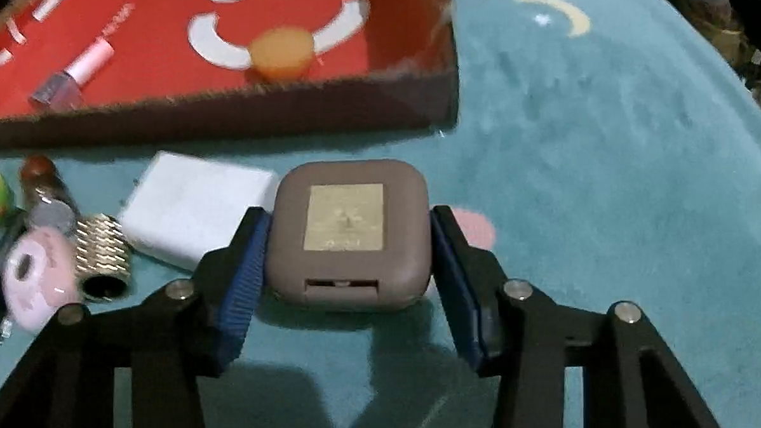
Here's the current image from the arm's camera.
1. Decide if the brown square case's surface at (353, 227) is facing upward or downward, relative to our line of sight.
Up.
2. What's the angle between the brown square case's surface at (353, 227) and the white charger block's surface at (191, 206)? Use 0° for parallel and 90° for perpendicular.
1°.
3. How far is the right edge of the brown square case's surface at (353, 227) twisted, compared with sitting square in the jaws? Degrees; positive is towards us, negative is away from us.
8
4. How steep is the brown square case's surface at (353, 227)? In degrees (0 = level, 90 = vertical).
3°.
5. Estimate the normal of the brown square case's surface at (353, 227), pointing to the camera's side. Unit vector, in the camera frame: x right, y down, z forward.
(-0.06, -0.50, -0.87)
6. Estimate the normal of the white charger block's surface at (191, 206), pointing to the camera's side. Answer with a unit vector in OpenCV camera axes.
(-0.04, -0.50, -0.86)
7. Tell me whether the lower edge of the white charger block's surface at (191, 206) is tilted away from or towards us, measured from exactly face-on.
Towards.
